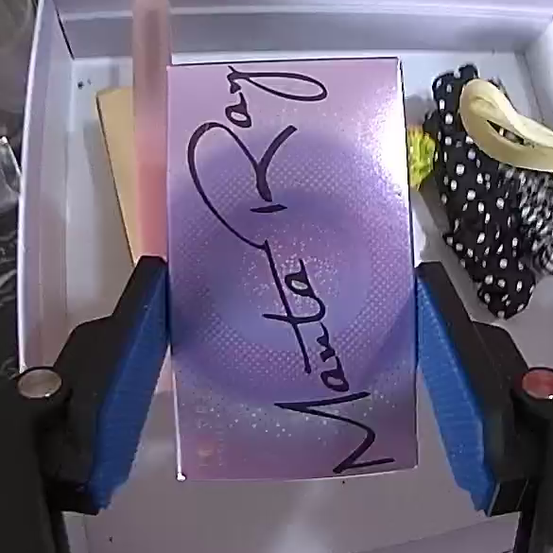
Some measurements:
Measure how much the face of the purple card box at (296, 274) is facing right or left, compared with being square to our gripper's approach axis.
Right by 1 degree
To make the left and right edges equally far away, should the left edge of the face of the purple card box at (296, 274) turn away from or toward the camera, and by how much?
Turn it away from the camera by 3 degrees
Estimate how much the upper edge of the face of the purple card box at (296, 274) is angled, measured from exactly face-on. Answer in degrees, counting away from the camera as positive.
-3
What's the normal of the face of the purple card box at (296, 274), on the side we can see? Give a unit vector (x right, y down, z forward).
(0.02, 0.05, -1.00)
